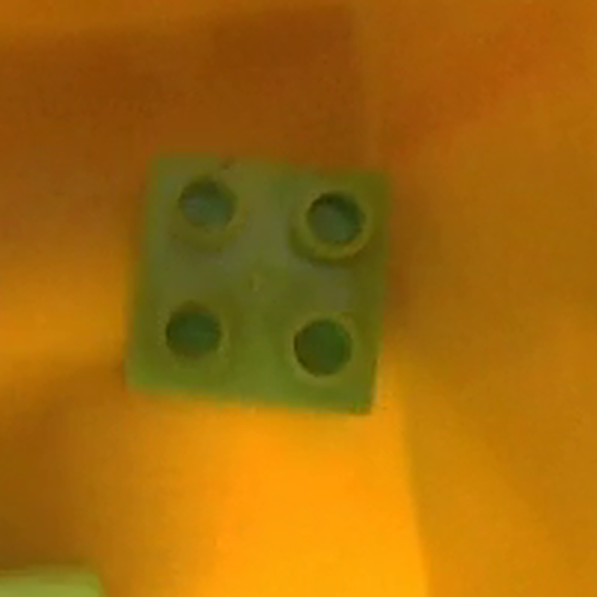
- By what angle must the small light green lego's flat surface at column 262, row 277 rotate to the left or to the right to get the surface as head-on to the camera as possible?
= Turn it 10° left.
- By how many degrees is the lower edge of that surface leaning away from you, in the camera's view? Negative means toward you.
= -2
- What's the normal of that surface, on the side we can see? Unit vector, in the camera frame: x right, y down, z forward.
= [0.21, -0.02, -0.98]
